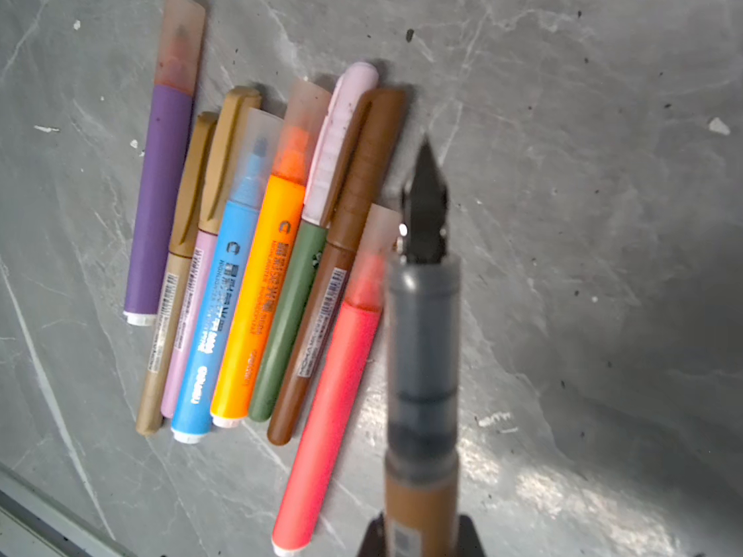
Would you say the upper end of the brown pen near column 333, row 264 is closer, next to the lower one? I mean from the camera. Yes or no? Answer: yes
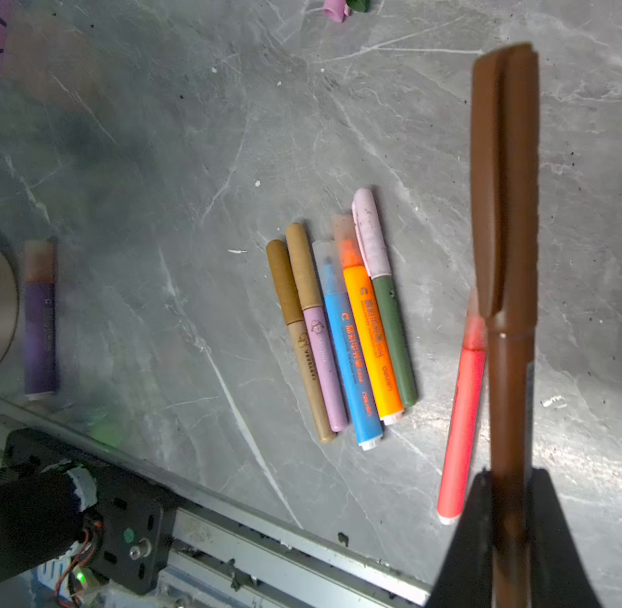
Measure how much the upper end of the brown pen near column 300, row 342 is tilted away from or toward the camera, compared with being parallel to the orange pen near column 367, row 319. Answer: toward by 1 degree
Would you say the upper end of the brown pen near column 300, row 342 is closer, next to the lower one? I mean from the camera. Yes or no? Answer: no
